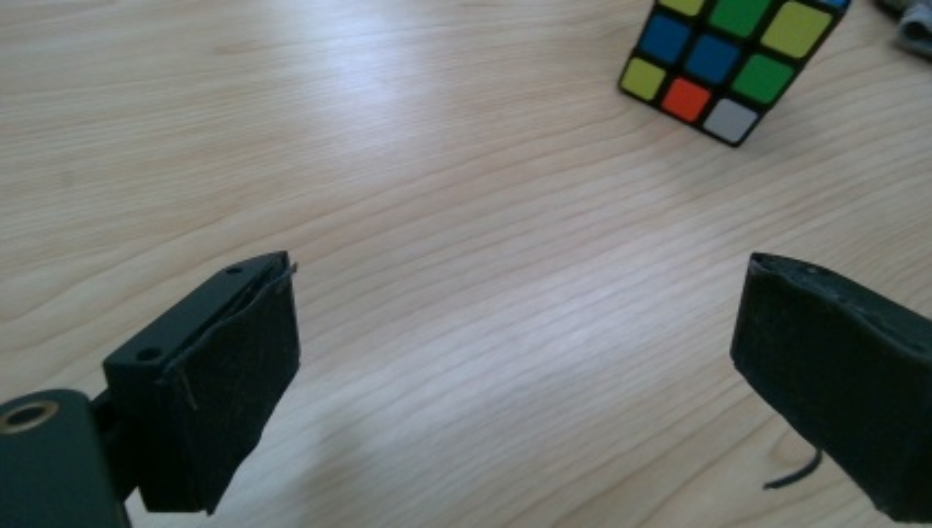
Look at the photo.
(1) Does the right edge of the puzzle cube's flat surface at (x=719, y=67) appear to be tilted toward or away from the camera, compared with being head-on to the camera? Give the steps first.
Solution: Normal (right, down, forward): (-0.55, 0.58, -0.60)
Result: toward the camera
